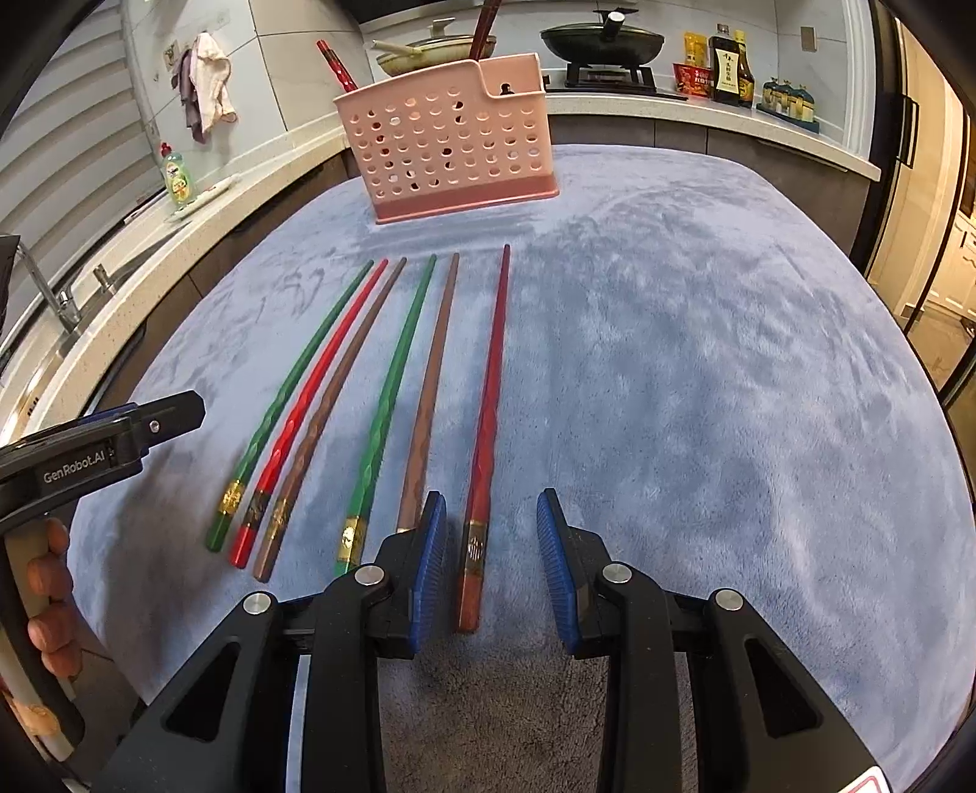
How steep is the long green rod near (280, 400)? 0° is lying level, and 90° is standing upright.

0 degrees

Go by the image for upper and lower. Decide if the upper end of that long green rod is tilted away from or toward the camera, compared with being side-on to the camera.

Away from the camera

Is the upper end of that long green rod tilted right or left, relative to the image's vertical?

Right

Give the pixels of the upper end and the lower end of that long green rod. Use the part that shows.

(372, 260) and (210, 550)

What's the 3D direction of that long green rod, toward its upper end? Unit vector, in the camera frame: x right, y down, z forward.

[0.18, -0.77, 0.61]

